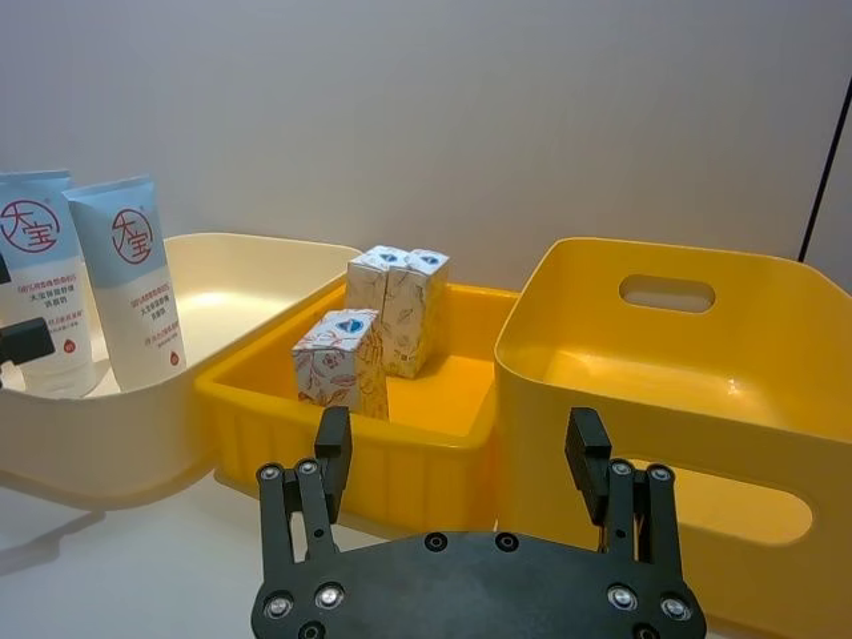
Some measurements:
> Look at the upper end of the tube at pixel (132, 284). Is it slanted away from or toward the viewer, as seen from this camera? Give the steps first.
Ends: upper (105, 180); lower (157, 383)
Axis, lower to upper (right, down, forward): [-0.07, -0.94, -0.33]
Result: Toward
